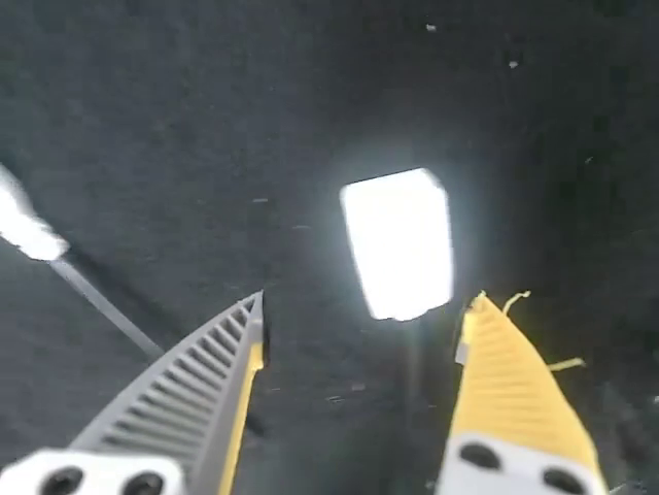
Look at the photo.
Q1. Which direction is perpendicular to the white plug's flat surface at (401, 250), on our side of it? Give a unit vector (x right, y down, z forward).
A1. x=0.05, y=0.50, z=-0.87

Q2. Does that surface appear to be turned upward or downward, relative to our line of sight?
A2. down

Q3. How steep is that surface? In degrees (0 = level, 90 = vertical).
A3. 1 deg

